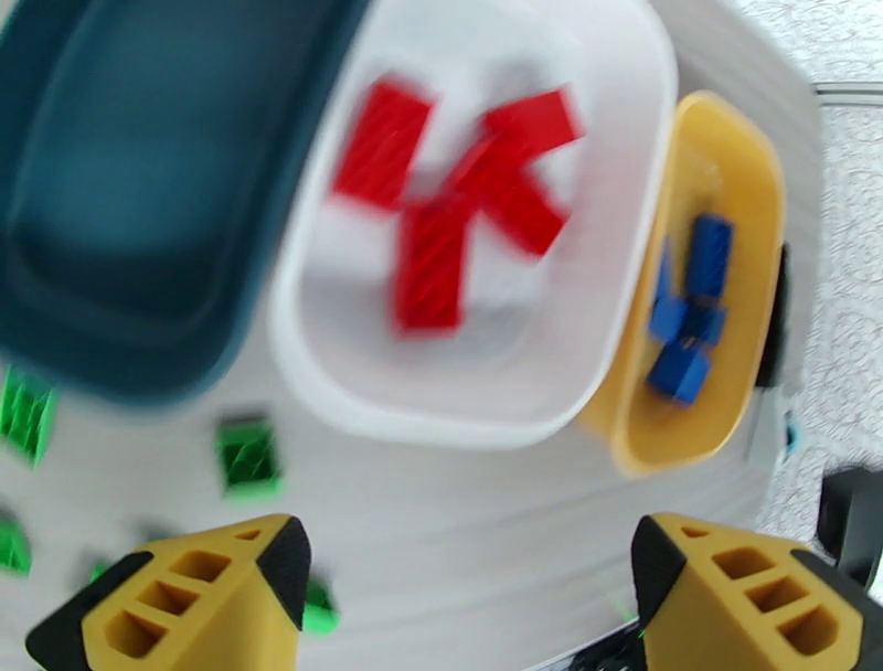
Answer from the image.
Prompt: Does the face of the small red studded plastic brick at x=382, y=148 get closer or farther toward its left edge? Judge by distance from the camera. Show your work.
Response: Normal (right, down, forward): x=0.35, y=0.19, z=-0.92
Result: closer

